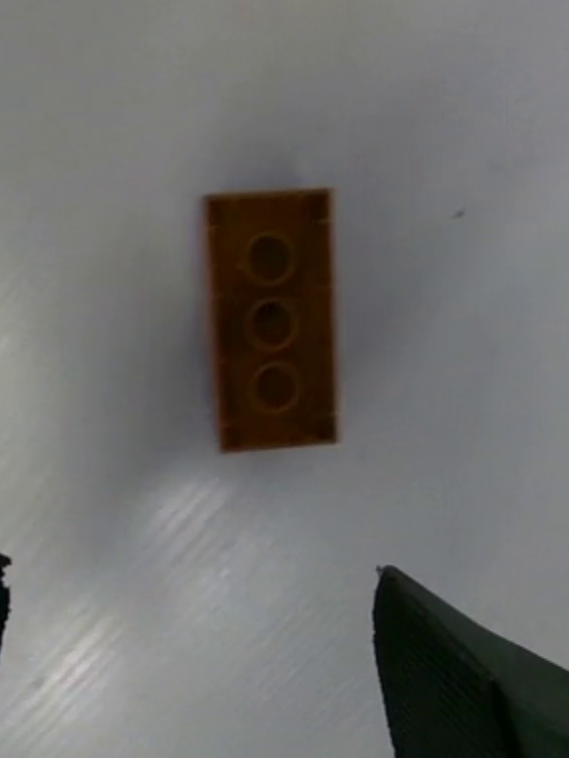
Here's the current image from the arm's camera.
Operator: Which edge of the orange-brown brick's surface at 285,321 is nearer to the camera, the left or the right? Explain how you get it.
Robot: Normal (right, down, forward): (0.19, 0.13, -0.97)
Result: left
